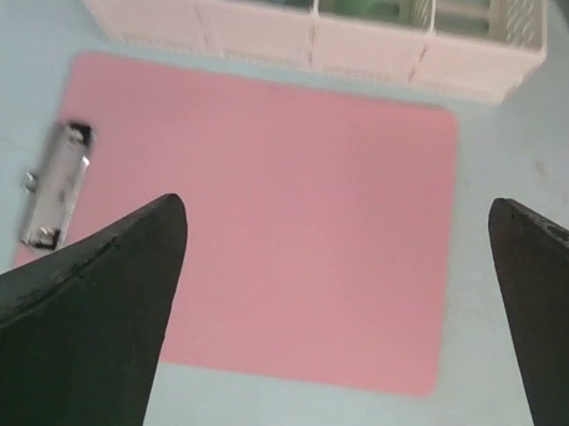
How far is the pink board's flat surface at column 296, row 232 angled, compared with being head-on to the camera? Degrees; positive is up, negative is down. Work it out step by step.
Normal (right, down, forward): x=0.00, y=-0.16, z=-0.99
Result: 7
